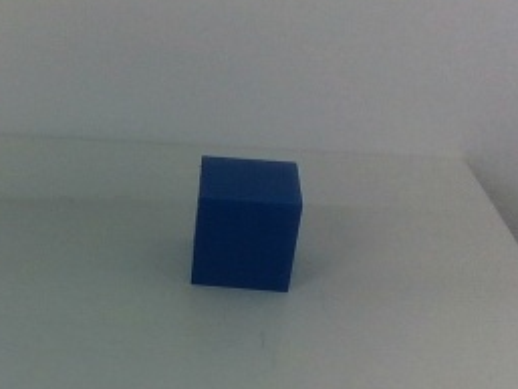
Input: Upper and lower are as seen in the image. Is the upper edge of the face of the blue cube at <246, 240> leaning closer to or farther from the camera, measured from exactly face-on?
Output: closer to the camera
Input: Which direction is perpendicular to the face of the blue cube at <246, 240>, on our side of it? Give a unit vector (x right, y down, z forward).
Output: (-0.02, 0.59, -0.81)
